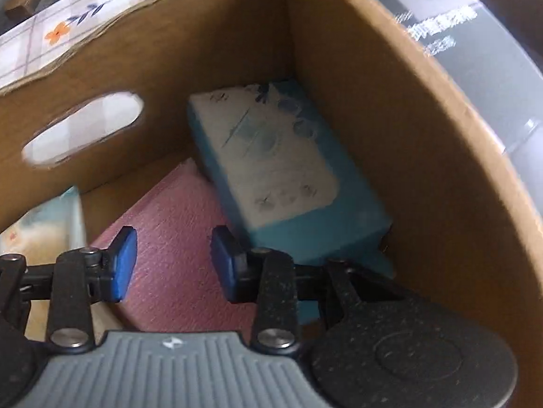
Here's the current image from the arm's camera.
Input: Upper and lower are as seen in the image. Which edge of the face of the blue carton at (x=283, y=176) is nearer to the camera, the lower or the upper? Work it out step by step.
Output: Normal (right, down, forward): [0.16, -0.45, -0.88]
Result: Lower.
